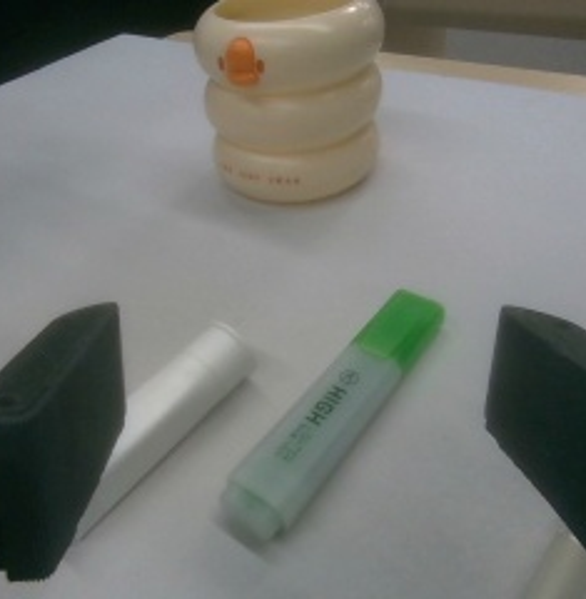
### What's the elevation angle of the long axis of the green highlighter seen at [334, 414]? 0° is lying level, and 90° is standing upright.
1 degree

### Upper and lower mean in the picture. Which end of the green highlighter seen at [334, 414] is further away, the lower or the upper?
Upper

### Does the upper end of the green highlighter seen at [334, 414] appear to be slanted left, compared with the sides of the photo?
No

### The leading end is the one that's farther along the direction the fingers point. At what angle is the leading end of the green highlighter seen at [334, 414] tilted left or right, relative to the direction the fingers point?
Right by 42 degrees

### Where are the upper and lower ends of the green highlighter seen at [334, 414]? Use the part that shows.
[429, 297] and [234, 536]

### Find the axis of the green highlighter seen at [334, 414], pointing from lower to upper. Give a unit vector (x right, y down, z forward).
[0.58, -0.55, 0.60]

